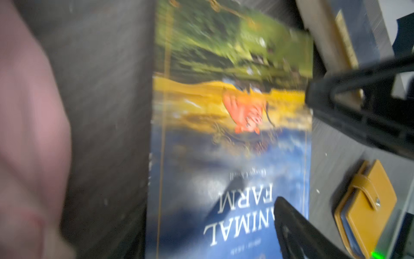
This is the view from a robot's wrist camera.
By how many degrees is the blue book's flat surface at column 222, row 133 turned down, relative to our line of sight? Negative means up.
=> 3
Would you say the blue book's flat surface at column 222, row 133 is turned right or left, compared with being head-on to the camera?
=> right
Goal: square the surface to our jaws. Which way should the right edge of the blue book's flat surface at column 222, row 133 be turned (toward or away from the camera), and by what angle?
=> turn it toward the camera by 26 degrees
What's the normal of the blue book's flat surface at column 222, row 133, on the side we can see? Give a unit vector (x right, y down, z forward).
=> [0.41, 0.02, -0.91]
